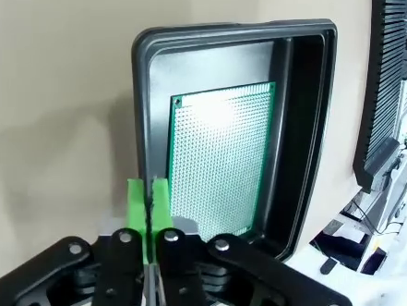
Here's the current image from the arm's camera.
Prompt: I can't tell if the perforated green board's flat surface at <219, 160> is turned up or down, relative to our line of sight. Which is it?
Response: down

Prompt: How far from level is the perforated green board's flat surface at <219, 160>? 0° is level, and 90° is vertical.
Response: 12°

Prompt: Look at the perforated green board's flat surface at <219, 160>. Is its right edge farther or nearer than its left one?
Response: farther

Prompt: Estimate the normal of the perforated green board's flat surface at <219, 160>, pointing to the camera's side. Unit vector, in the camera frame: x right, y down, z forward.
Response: x=0.52, y=0.45, z=-0.73

